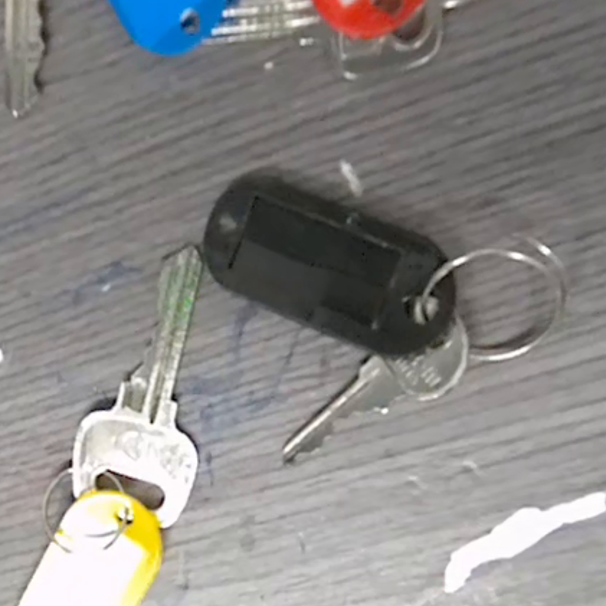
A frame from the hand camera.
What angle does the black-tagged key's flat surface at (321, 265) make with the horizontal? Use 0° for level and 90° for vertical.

9 deg

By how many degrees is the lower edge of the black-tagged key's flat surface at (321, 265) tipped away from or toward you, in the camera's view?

Toward by 5 deg

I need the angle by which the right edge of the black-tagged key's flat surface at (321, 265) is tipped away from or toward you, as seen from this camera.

Toward by 8 deg

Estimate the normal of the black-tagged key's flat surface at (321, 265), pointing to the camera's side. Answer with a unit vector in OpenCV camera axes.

[-0.16, -0.05, -0.99]

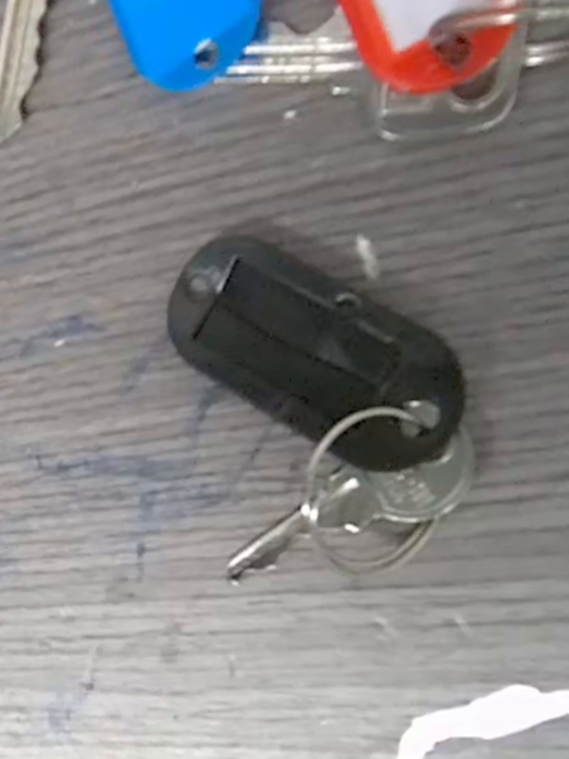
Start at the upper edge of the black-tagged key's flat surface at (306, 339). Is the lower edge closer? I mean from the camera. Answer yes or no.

Yes

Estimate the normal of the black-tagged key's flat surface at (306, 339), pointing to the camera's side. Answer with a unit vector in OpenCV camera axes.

[-0.12, -0.19, -0.97]

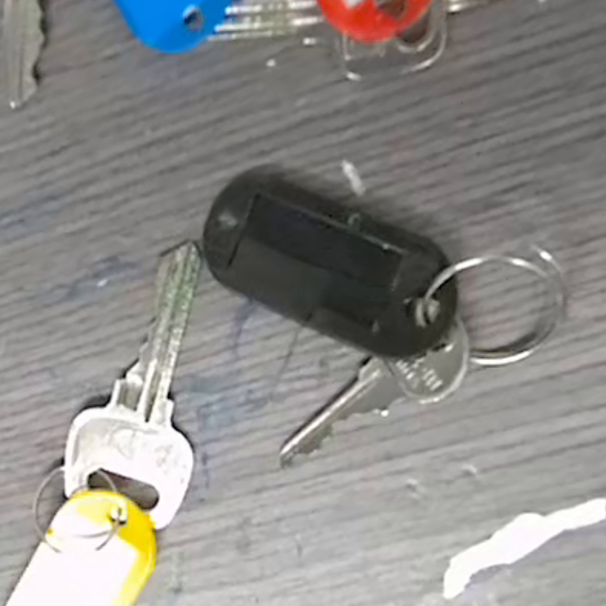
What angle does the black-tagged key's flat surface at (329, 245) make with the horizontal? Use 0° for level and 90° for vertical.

13 deg

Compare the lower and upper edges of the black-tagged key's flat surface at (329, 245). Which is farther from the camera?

Upper

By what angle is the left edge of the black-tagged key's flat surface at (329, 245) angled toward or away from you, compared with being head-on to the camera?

Away by 5 deg

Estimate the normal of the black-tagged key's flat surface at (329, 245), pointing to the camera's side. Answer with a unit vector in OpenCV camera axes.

[-0.11, -0.10, -0.99]

